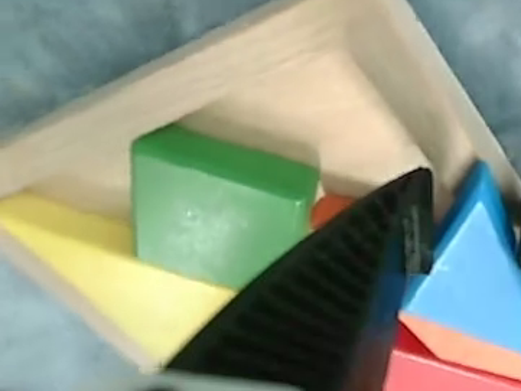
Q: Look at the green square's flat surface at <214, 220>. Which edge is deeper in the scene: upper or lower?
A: lower
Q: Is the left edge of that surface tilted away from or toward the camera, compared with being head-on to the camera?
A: away
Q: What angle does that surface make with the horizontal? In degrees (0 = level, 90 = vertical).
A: 1 deg
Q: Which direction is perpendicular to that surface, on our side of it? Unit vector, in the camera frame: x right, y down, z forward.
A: (-0.36, 0.66, -0.66)
